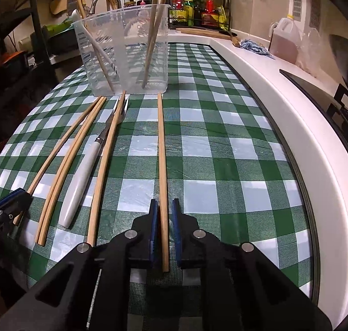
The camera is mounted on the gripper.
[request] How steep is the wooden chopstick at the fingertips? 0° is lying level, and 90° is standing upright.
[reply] 1°.
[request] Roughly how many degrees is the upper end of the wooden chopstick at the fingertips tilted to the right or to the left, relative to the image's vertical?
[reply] Left by 2°.
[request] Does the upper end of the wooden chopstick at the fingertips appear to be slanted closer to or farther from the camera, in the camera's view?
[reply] Farther.
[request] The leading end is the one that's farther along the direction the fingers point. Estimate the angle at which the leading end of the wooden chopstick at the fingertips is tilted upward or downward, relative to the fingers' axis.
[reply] Up by 39°.
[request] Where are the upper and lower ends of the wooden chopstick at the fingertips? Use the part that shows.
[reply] (160, 93) and (166, 272)
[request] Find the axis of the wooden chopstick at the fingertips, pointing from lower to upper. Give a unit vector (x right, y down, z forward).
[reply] x=-0.07, y=-0.80, z=0.60
